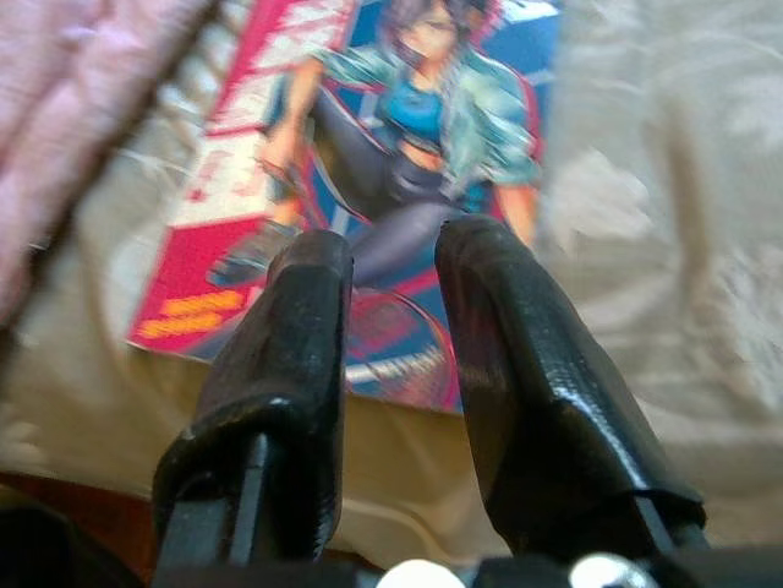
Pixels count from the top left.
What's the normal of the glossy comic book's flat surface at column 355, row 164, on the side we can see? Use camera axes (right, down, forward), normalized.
(-0.14, -0.31, -0.94)
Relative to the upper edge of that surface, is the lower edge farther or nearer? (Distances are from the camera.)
Nearer
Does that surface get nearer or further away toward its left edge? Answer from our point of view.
Further away
